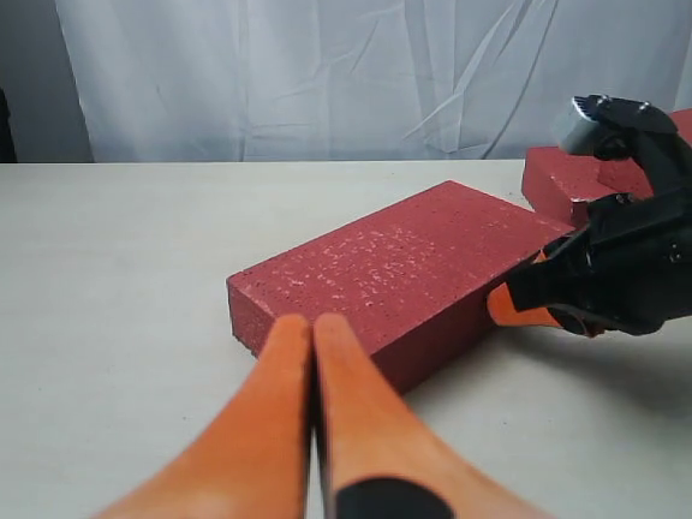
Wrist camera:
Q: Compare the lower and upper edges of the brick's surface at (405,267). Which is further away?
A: Upper
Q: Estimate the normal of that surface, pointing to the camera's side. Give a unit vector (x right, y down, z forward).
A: [0.01, -0.85, -0.53]
